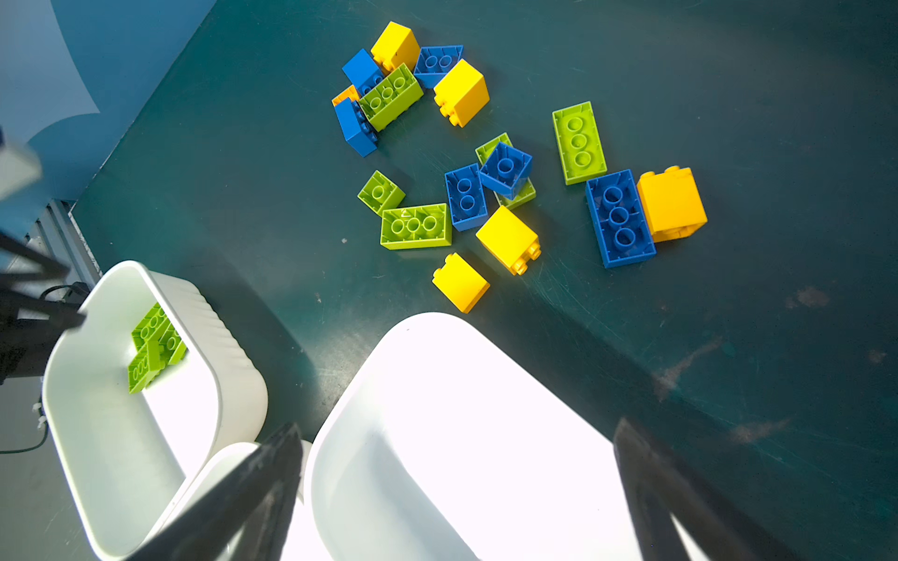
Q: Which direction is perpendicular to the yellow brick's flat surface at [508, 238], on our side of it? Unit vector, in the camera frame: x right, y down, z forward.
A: [-0.35, -0.12, -0.93]
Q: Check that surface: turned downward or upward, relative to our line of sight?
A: upward
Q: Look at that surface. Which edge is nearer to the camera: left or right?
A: the right edge
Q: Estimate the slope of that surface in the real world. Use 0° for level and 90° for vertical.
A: 5°
